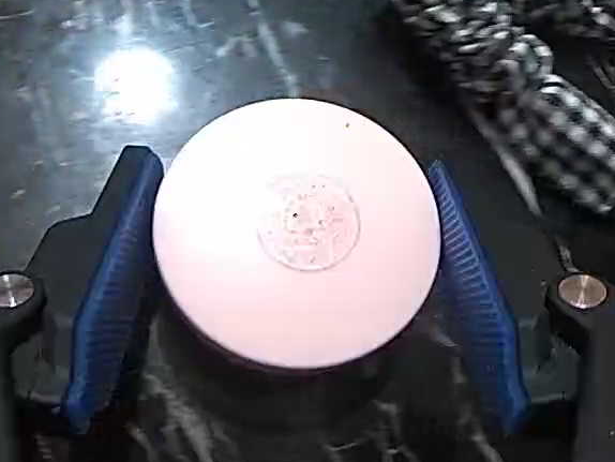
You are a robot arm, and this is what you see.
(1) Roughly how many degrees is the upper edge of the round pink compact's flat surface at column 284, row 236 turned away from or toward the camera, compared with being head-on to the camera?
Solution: 14 degrees away
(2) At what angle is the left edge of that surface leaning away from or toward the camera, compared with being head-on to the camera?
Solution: 7 degrees toward
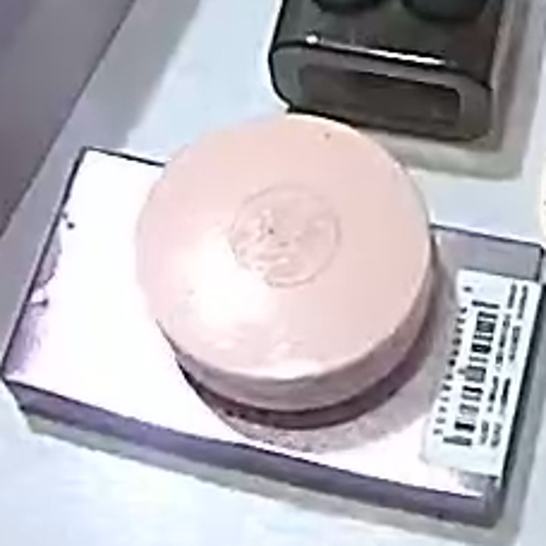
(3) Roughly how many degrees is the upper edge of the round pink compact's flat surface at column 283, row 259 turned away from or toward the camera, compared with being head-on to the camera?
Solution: 22 degrees away
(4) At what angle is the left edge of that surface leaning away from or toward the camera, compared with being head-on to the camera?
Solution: 5 degrees away
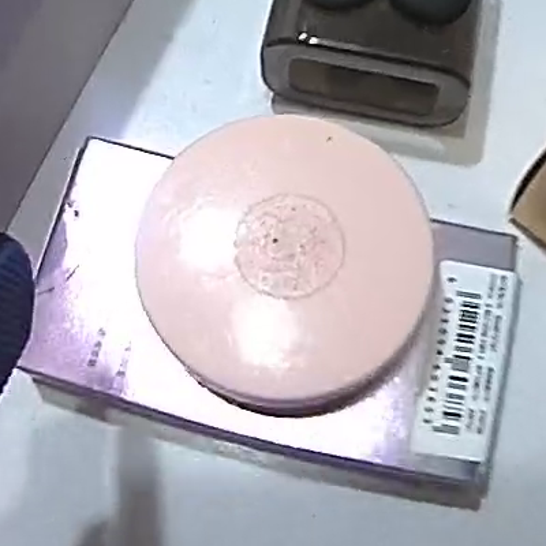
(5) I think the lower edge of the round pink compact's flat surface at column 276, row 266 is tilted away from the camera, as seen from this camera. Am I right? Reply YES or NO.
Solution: NO
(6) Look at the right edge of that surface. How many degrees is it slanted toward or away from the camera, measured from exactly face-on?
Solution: 0 degrees
